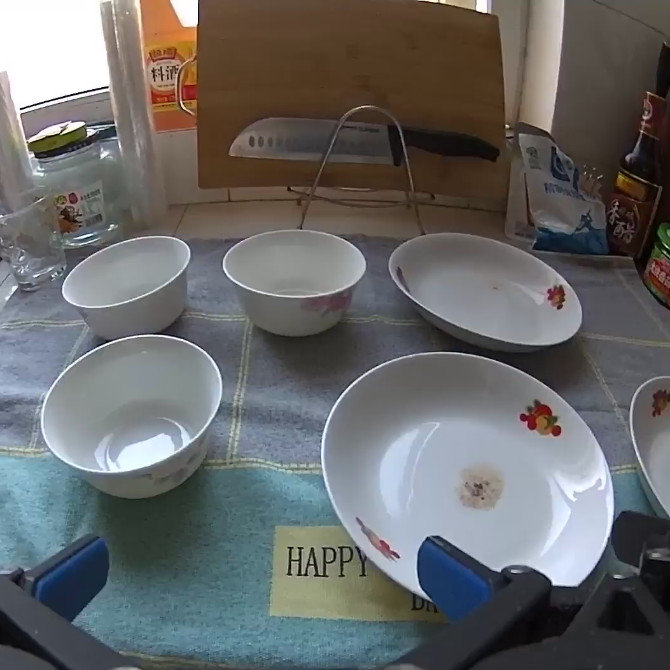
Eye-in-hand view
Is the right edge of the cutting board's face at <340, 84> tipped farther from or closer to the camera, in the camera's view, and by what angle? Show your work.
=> Normal (right, down, forward): x=0.07, y=0.25, z=-0.97
Result: farther by 5°
